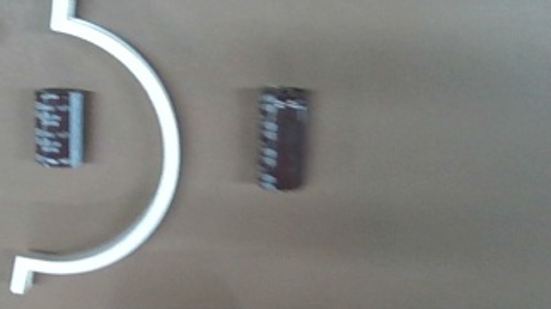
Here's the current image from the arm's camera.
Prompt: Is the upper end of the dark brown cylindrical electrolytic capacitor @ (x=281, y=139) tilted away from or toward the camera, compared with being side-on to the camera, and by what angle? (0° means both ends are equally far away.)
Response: 7 degrees toward

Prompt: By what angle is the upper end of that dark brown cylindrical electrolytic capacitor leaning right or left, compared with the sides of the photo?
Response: 2 degrees right

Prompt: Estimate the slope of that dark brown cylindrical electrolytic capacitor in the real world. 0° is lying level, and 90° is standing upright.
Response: 3 degrees

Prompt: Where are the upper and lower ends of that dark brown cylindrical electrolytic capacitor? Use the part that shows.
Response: (x=283, y=87) and (x=279, y=190)

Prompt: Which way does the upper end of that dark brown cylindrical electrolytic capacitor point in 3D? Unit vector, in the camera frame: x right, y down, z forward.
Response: (0.03, -0.99, -0.15)

